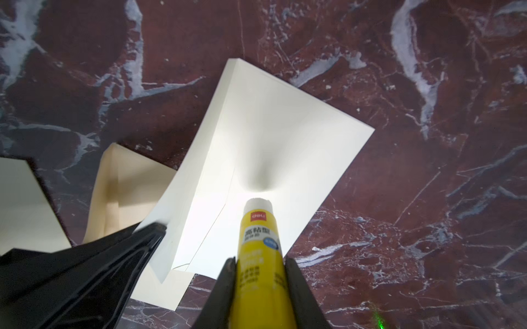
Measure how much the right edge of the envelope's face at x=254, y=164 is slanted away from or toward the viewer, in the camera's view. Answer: toward by 4 deg
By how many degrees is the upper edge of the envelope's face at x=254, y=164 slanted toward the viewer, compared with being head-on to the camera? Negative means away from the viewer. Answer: 28
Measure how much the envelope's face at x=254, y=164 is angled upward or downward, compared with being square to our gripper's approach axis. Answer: down by 1 deg
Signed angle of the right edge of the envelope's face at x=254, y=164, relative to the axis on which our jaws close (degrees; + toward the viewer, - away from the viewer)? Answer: 2
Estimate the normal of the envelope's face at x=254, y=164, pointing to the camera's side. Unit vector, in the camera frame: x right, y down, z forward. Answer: (-0.02, 0.47, -0.88)
